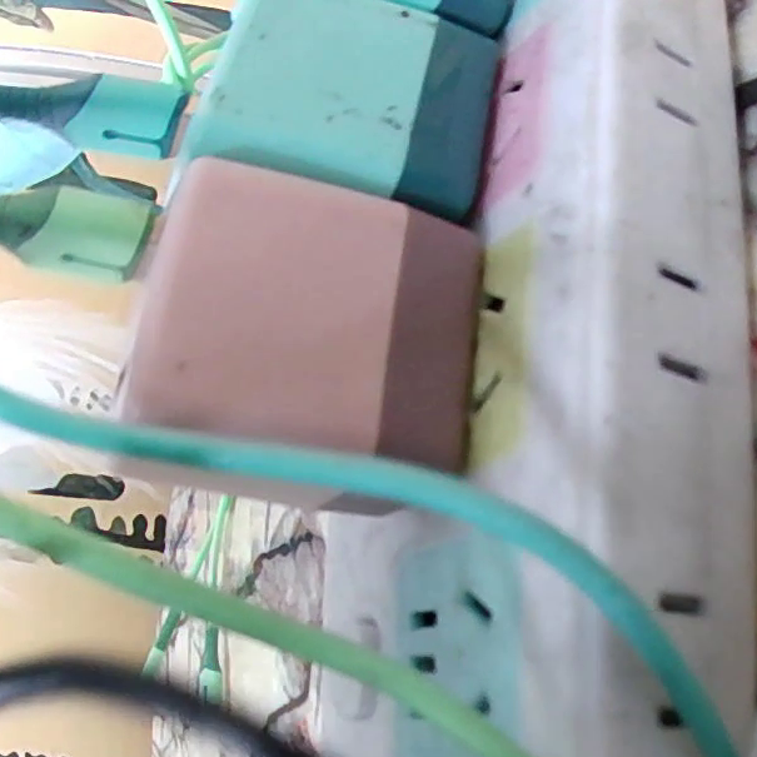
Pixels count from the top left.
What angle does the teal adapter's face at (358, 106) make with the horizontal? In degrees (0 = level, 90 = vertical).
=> 87 degrees.
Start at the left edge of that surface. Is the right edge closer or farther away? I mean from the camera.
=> Farther away.
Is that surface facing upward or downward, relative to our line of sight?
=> Up.
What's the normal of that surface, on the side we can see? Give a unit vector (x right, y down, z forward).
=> (0.37, -0.29, -0.88)
